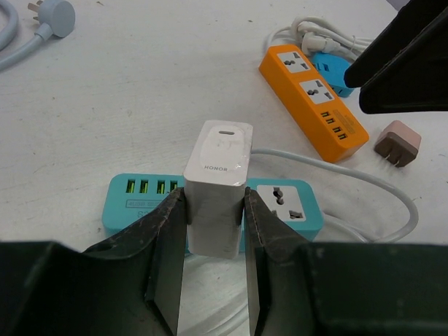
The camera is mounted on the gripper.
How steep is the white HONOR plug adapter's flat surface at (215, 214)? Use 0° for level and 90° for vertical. 75 degrees
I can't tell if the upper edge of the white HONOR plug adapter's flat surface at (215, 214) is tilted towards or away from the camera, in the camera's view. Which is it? towards
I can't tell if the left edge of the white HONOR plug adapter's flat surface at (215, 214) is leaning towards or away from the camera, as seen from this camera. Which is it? away
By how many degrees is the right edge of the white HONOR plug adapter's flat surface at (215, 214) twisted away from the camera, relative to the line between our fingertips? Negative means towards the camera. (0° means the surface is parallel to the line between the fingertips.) -6
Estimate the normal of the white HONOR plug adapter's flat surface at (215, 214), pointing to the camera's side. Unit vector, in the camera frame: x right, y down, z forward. [-0.12, 0.65, -0.75]
